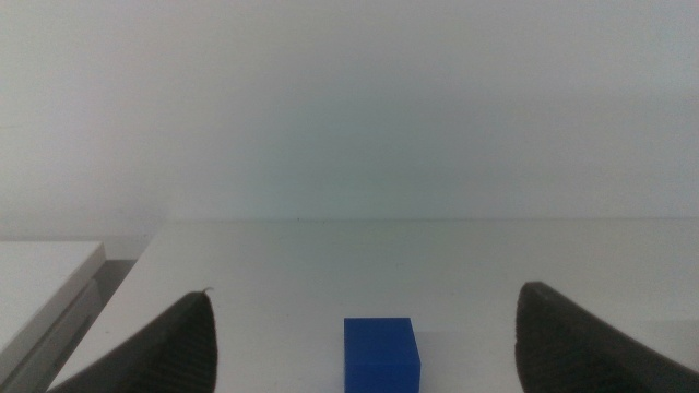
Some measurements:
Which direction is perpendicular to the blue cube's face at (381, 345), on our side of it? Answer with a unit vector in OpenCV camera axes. x=0.00, y=-0.91, z=-0.41
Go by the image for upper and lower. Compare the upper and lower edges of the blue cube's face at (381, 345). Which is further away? The upper edge
